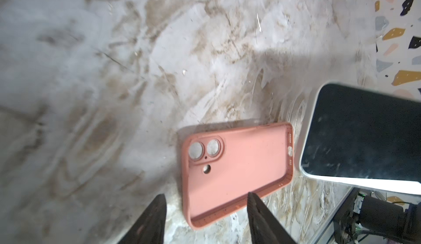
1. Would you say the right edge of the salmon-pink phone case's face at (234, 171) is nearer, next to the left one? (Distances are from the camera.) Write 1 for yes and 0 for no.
0
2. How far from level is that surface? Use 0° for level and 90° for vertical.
2°
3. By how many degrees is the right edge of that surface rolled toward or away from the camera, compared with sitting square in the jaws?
29° away
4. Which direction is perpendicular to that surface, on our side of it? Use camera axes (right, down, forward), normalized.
(0.51, 0.06, -0.86)
